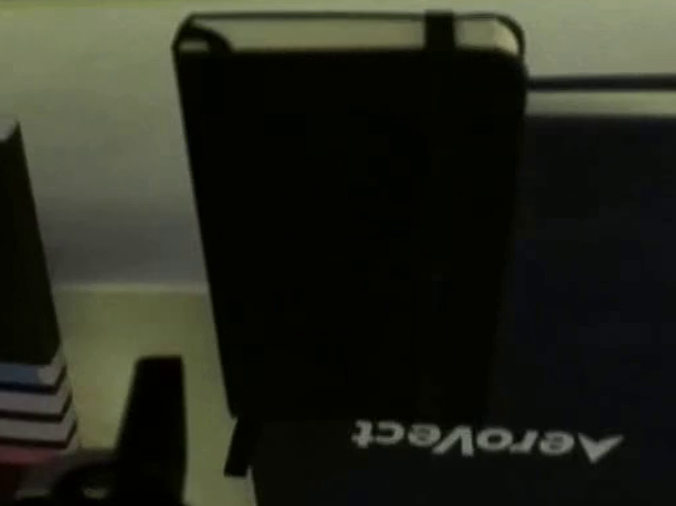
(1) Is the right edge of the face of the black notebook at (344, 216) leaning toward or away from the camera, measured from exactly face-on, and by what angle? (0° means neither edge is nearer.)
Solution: 5° toward the camera.
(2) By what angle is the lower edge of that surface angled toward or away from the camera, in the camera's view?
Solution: 38° away from the camera.
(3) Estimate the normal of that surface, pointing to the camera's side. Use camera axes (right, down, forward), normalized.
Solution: (-0.08, 0.64, -0.76)
